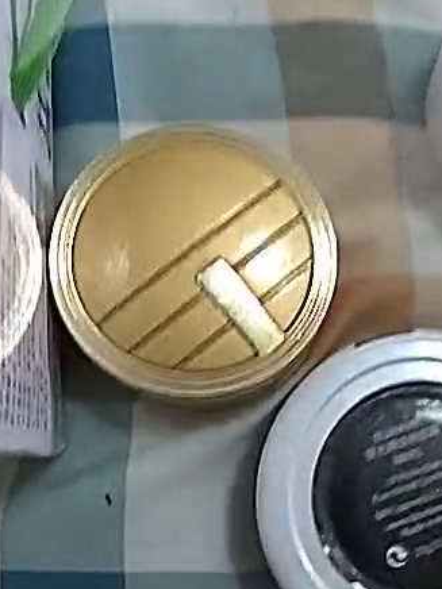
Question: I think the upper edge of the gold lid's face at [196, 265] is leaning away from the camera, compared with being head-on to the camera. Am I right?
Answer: yes

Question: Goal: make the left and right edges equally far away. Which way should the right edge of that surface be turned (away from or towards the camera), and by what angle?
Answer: turn it 1° towards the camera

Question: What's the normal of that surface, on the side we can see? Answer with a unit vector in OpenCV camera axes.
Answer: [0.05, -0.24, -0.97]

